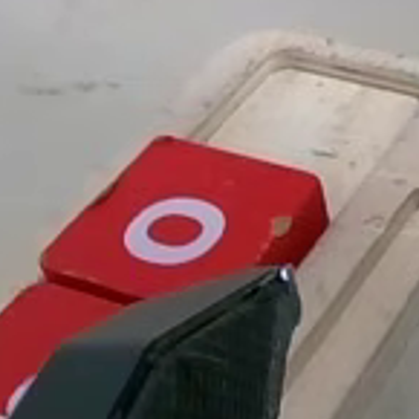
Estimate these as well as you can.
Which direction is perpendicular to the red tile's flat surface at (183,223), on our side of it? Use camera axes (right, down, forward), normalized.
(-0.20, -0.74, -0.64)
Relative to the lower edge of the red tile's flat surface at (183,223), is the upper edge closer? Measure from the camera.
No
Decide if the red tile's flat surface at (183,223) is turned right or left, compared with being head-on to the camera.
Left
